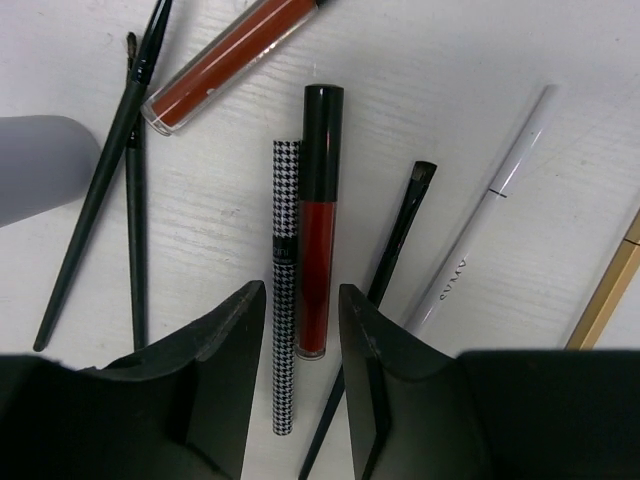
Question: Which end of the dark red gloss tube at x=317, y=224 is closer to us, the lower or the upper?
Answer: Upper.

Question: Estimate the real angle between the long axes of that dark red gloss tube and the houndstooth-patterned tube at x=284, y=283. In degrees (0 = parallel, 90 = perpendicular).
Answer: 1 degree.

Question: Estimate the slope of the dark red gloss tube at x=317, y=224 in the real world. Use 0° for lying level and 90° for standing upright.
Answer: 2 degrees.

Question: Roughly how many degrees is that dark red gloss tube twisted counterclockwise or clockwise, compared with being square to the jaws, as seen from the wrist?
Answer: 3 degrees CW.

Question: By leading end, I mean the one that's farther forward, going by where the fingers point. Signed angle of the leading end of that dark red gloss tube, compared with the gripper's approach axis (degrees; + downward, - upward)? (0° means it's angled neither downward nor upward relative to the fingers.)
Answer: -60

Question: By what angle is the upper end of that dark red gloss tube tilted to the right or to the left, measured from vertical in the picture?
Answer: 3 degrees right.

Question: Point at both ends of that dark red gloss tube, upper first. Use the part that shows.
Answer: x=323, y=85 and x=310, y=359

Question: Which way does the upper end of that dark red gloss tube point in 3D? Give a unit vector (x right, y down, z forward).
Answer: (0.05, -0.94, -0.34)

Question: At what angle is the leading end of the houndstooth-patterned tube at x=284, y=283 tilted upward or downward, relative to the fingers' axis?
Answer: 61 degrees up.

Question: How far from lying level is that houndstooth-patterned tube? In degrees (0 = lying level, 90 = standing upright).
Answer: 2 degrees.

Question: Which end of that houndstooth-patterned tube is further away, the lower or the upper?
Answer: Lower.

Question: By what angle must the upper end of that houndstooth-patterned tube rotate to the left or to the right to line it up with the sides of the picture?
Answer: Turn it 1 degree left.

